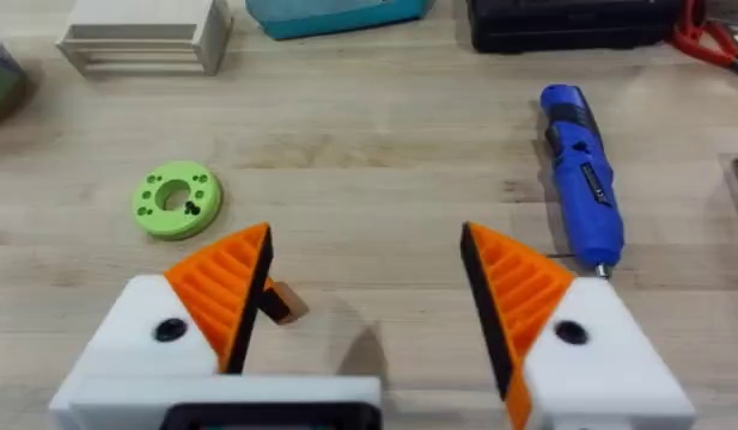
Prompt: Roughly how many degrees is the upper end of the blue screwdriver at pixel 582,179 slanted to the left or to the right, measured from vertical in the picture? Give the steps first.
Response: Ends: upper 561,82; lower 602,278
Result: 12 degrees left

